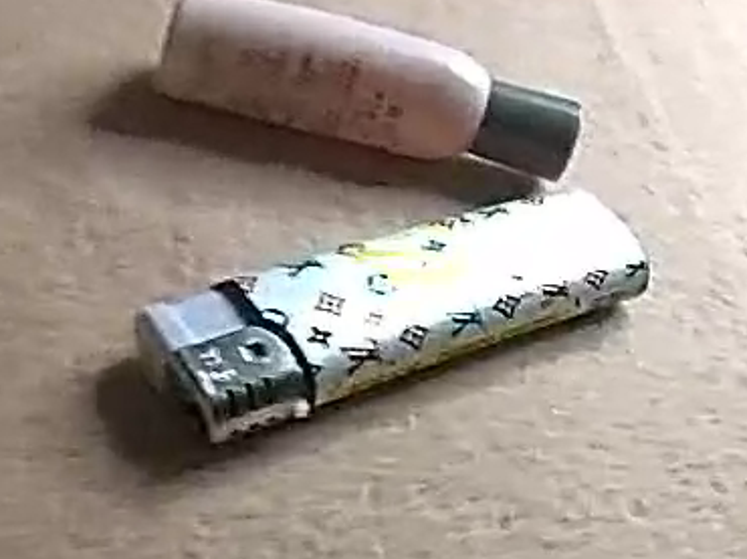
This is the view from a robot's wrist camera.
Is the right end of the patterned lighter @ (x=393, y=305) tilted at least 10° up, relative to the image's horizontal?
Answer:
yes
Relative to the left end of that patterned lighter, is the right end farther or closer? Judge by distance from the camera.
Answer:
farther
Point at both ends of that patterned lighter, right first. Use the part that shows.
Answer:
(x=637, y=230) and (x=152, y=391)
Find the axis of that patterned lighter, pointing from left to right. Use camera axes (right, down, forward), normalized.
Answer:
(0.81, -0.26, 0.53)
